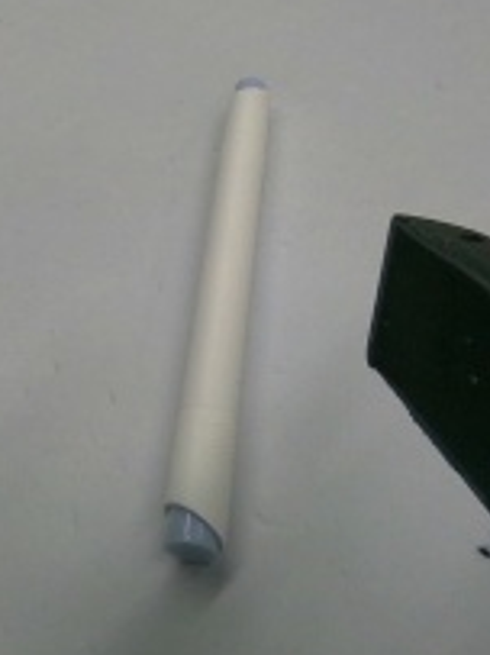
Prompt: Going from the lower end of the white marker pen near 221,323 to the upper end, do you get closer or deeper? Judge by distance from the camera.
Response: deeper

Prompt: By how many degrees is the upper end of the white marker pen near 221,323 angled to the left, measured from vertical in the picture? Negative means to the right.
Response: -7

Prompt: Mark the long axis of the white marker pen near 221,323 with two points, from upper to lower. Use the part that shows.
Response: 251,81 and 189,565

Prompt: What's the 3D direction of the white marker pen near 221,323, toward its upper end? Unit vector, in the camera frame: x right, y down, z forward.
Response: (0.08, -0.79, 0.61)

